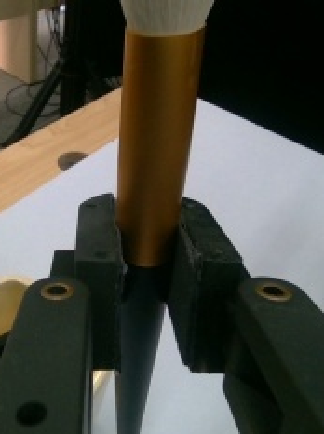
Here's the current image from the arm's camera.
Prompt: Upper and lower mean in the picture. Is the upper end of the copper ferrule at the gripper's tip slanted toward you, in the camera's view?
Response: Yes.

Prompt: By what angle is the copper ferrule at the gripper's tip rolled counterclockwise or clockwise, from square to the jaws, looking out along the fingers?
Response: 2° CW.

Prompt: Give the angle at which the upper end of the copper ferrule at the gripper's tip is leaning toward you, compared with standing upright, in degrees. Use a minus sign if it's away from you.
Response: -18

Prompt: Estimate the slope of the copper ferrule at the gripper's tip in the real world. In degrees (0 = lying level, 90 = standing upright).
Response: 70°.

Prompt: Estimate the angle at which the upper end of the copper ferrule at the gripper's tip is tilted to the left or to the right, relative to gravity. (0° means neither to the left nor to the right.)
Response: 9° left.

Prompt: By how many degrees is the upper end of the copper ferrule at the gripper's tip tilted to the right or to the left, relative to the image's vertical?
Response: 6° right.

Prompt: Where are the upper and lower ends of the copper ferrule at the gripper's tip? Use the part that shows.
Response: x=166, y=26 and x=143, y=266

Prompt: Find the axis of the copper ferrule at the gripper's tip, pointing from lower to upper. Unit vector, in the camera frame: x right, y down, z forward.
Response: x=0.10, y=-0.90, z=-0.43

